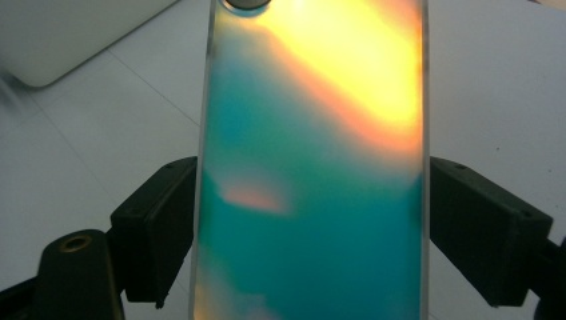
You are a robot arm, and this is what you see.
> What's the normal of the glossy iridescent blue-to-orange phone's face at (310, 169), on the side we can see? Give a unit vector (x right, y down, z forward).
[0.02, -0.08, -1.00]
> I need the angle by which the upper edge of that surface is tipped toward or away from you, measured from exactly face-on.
away from me by 3 degrees
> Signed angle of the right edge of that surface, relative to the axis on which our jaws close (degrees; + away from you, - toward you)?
0
